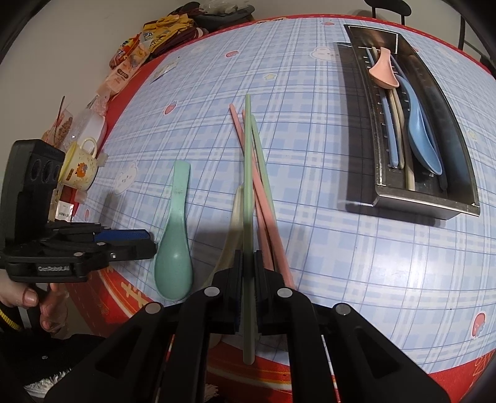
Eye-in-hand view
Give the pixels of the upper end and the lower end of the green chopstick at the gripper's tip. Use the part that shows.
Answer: (247, 118) and (249, 364)
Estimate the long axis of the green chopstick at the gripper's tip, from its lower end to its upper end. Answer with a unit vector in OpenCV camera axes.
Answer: x=-0.01, y=-0.88, z=0.48
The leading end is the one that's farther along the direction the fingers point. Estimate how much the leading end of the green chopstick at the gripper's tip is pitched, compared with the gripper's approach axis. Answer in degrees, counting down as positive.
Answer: -48
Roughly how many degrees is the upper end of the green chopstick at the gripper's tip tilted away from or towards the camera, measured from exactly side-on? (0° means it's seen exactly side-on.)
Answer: 25 degrees away from the camera
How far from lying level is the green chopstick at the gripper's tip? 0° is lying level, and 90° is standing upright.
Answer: 7 degrees
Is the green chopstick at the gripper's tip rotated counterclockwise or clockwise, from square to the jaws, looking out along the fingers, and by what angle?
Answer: 0 degrees
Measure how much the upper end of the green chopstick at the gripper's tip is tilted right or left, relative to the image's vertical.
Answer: 0 degrees
